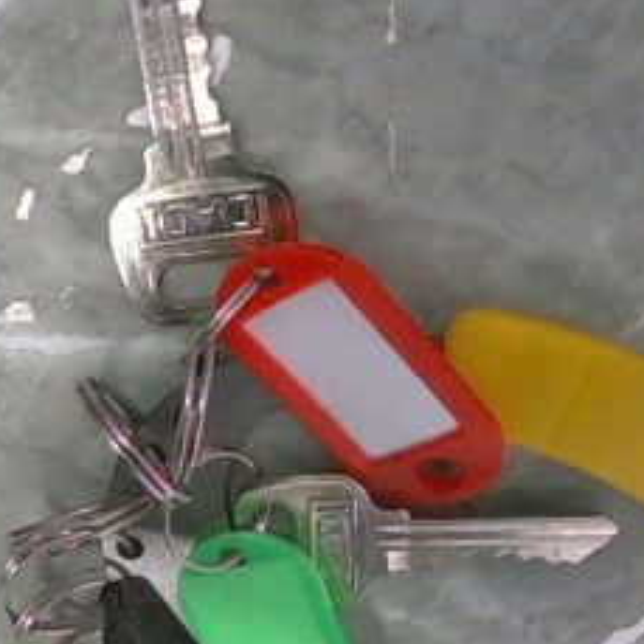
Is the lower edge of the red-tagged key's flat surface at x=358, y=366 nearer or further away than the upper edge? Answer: Further away
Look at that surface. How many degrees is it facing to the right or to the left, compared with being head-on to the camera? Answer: To the left by 7°
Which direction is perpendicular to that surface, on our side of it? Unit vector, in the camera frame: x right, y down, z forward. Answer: (-0.11, 0.65, -0.76)
